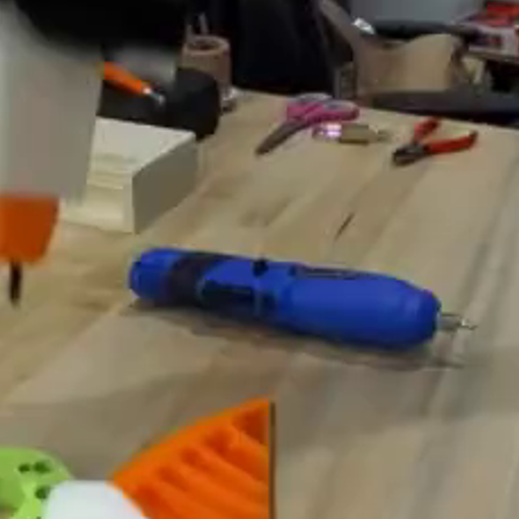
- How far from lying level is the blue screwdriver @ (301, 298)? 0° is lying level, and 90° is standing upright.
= 1°
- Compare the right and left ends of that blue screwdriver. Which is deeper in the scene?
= left
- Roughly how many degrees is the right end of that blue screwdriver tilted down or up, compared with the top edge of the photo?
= 10° down
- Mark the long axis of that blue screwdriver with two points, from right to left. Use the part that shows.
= (474, 329) and (131, 267)
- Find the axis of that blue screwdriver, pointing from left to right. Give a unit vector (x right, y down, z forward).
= x=0.93, y=0.16, z=-0.32
